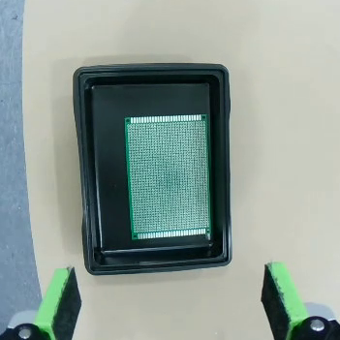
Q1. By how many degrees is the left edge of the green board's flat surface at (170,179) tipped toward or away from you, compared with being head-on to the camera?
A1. Toward me by 7 deg

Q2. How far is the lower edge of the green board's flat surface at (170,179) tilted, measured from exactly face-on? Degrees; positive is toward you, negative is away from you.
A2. -8

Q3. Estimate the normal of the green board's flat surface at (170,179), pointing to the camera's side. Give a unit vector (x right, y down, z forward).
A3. [0.12, 0.11, -0.99]

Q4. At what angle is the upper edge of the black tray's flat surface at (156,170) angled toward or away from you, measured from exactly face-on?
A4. Toward me by 6 deg

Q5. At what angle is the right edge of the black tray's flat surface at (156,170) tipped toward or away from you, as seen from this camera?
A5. Away from me by 4 deg

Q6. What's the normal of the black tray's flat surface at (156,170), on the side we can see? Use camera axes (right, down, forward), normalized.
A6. [0.12, 0.11, -0.99]

